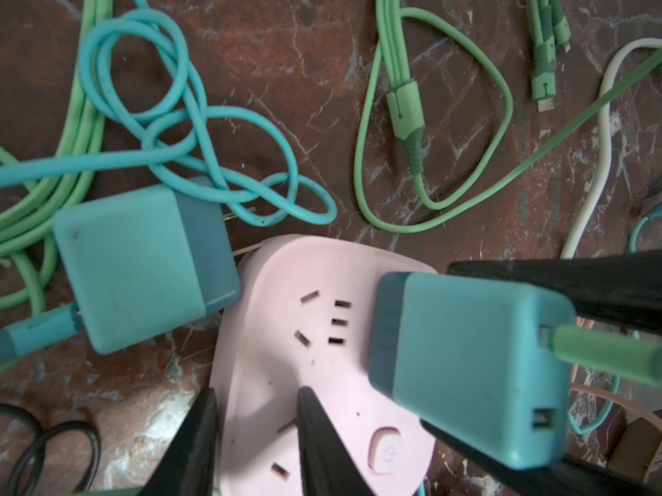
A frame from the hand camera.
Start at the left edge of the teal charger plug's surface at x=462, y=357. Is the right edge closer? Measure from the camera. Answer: yep
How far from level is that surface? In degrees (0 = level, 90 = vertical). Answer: 88 deg
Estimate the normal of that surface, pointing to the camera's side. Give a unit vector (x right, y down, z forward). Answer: (-0.76, -0.19, -0.62)
